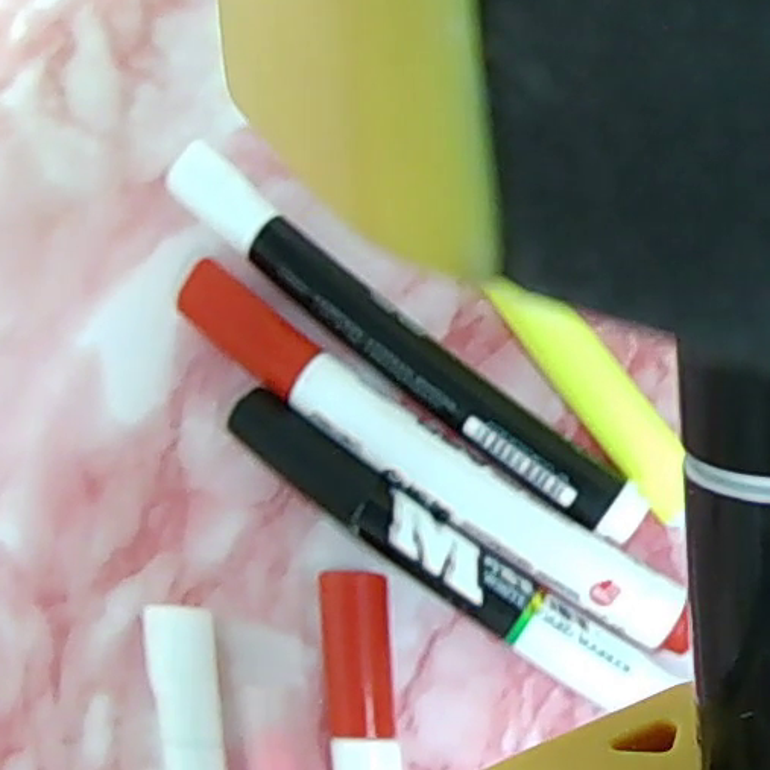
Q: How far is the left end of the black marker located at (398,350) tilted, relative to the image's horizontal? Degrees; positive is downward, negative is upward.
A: -39
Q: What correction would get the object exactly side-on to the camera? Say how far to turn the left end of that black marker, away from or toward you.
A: Turn it toward me by 14°
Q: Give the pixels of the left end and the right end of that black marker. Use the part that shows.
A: (180,155) and (635,530)
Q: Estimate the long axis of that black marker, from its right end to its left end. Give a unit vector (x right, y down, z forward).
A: [-0.77, -0.61, 0.22]
